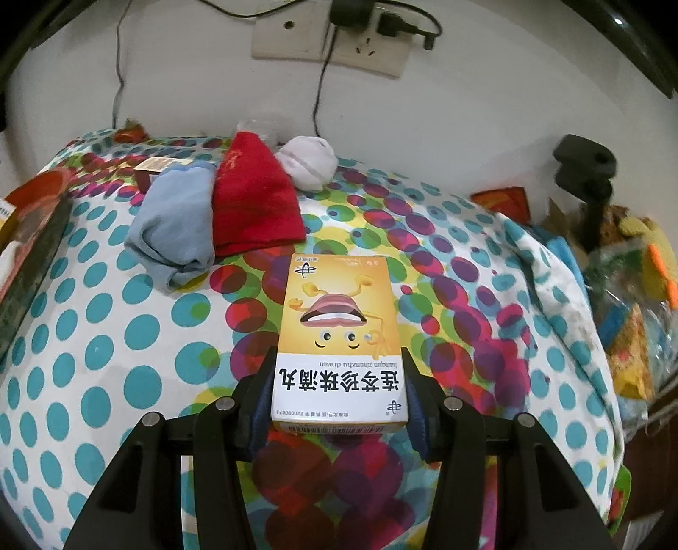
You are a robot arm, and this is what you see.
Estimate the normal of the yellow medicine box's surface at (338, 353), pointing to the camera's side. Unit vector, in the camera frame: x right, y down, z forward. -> [0.02, -0.67, -0.75]
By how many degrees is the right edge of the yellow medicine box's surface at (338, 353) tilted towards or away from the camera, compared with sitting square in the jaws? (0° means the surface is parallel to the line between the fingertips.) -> 1° away from the camera
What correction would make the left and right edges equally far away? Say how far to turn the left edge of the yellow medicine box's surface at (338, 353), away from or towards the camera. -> Turn it 1° away from the camera
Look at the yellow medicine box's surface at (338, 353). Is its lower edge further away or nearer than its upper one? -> Nearer
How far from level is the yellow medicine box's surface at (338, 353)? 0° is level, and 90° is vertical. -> 9°
